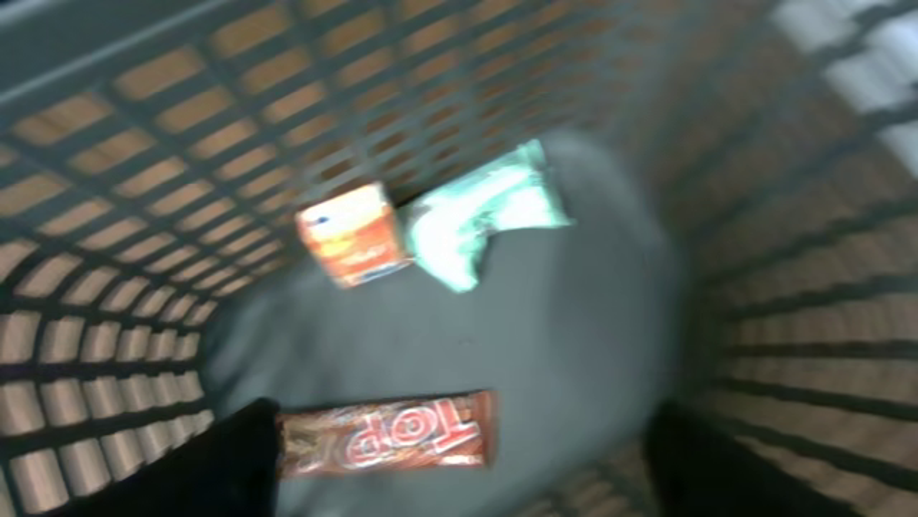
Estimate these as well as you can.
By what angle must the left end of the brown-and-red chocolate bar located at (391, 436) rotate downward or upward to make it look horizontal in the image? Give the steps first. Ends: left (276, 449); right (498, 424)
Result: Turn it 7 degrees up
